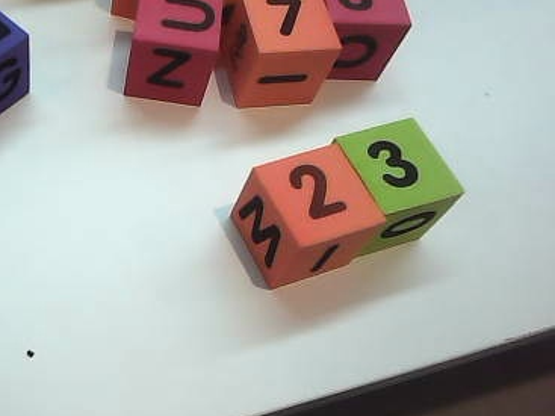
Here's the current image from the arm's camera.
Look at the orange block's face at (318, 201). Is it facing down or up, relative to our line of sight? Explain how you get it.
Normal (right, down, forward): x=0.29, y=-0.50, z=-0.82
Result: up
